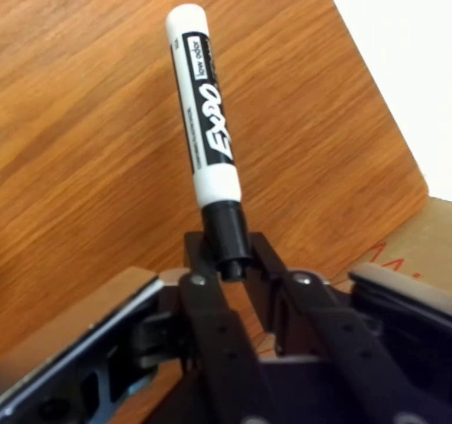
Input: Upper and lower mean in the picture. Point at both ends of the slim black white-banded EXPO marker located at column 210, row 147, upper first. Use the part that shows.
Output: column 183, row 4 and column 235, row 280
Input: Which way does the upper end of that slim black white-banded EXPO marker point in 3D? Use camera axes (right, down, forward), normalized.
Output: [-0.18, -0.93, 0.31]
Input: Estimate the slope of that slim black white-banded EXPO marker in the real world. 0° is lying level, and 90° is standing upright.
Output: 34 degrees.
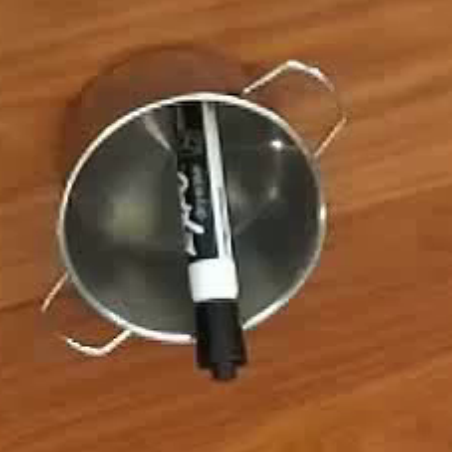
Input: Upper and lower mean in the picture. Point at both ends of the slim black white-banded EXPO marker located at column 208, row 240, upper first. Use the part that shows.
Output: column 192, row 102 and column 223, row 380
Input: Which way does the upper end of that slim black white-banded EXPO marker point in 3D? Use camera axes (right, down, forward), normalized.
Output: [-0.11, -0.98, 0.18]
